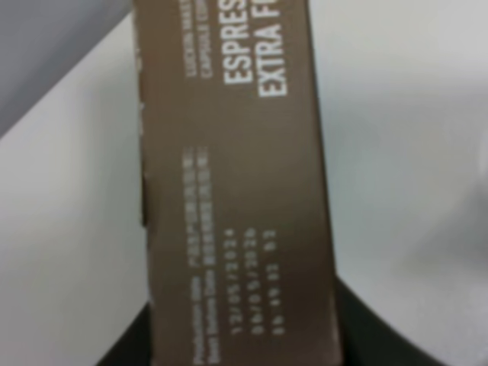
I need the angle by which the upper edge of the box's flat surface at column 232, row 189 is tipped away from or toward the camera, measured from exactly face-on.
4 degrees away from the camera.

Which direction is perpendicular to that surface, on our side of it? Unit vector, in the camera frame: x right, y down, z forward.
(0.01, -0.08, -1.00)

